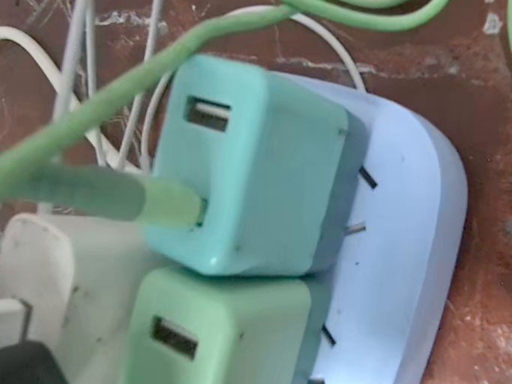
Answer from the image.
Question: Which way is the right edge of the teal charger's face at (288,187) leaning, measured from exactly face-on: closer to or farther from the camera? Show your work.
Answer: Normal (right, down, forward): [0.69, 0.23, -0.68]
Result: farther from the camera

